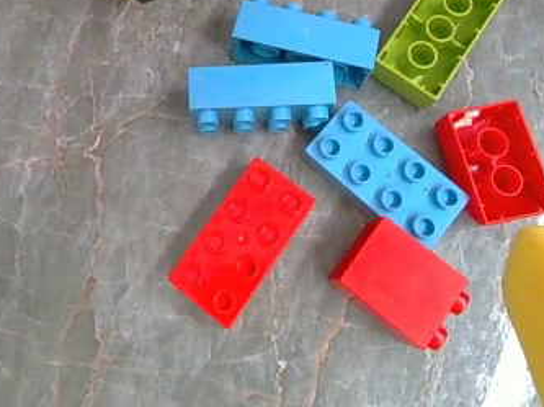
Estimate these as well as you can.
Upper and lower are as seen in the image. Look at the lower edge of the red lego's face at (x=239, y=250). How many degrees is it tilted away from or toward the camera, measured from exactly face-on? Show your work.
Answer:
Normal (right, down, forward): [0.07, -0.11, -0.99]
Result: Toward the camera by 2°.
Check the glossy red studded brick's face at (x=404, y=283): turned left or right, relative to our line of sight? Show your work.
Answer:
Normal (right, down, forward): [0.07, -0.12, -0.99]
Result: Right.
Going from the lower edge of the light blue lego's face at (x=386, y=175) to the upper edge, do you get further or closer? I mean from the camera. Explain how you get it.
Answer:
Normal (right, down, forward): [0.06, -0.10, -0.99]
Result: Further.
